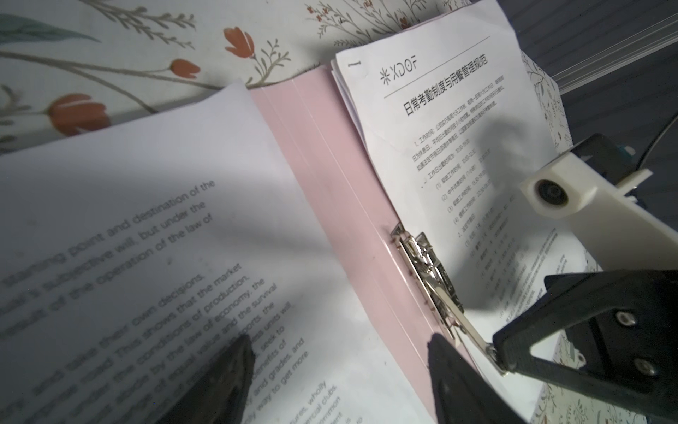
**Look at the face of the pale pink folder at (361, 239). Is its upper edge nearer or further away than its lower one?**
further away

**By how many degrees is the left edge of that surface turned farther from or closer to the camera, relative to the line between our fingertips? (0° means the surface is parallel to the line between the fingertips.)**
34° closer to the camera

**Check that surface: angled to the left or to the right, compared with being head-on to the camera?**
to the right

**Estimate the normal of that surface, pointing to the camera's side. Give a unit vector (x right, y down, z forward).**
[0.56, -0.19, -0.81]

